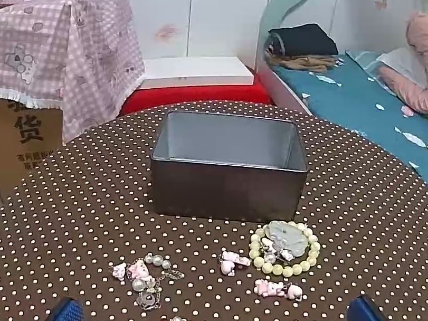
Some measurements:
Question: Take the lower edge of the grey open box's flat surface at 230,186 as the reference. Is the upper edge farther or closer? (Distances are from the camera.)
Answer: closer

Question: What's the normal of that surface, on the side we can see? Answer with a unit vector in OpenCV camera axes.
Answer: x=-0.03, y=0.58, z=-0.82

